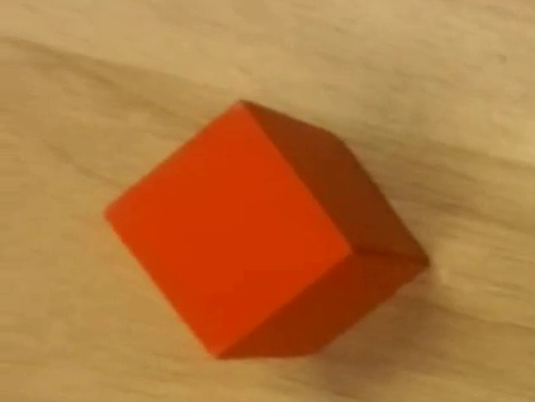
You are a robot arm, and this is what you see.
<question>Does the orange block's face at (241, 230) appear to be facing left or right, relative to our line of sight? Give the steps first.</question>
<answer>Normal (right, down, forward): [-0.55, -0.08, -0.83]
Result: Left.</answer>
